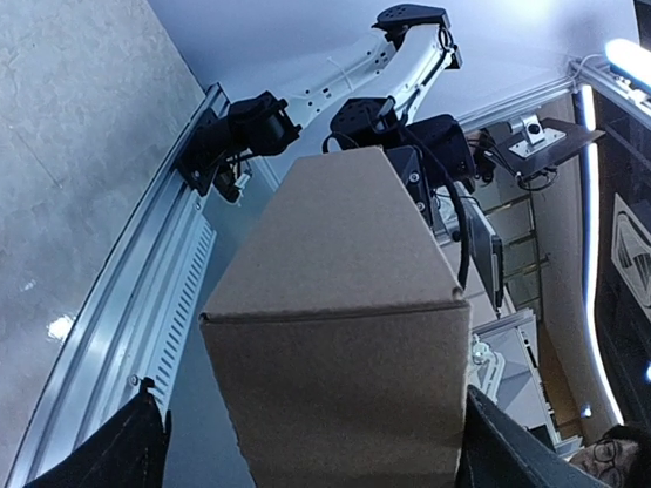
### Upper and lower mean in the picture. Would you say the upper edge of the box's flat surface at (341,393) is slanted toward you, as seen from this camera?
yes

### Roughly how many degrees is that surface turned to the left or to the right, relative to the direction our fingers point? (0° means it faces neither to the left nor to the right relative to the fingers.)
to the left by 4 deg

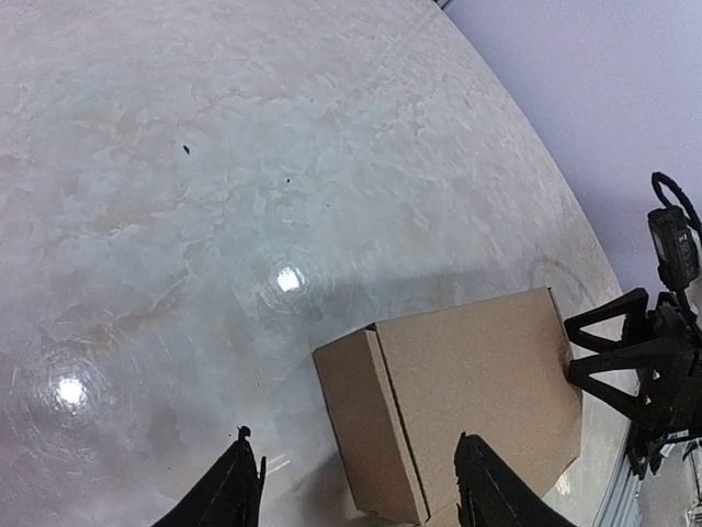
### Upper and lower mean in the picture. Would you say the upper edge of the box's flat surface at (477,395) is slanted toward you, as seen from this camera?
no

